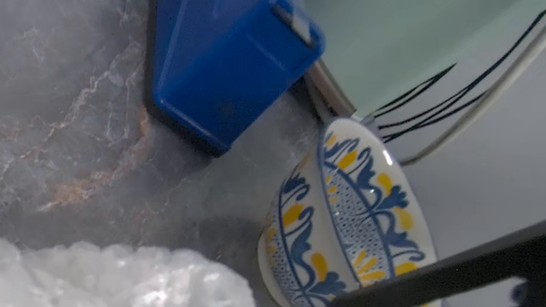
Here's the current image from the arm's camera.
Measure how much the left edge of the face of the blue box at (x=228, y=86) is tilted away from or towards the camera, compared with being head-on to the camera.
towards the camera by 6 deg
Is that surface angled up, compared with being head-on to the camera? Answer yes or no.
no
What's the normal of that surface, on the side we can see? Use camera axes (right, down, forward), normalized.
x=0.13, y=0.65, z=-0.75
